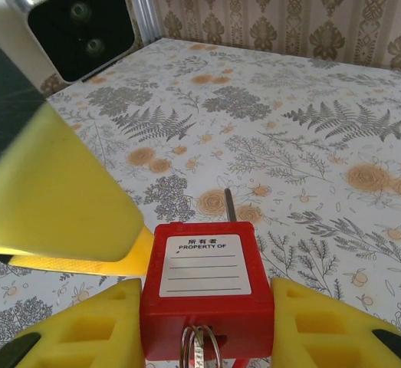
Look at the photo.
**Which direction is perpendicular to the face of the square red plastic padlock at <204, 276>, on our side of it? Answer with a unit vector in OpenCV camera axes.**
(-0.04, -0.90, -0.44)

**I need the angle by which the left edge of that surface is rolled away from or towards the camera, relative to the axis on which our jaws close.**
Away from the camera by 1 degree

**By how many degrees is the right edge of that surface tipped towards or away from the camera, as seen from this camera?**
Towards the camera by 2 degrees

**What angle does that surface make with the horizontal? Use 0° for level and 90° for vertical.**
19 degrees

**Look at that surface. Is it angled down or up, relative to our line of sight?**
Up

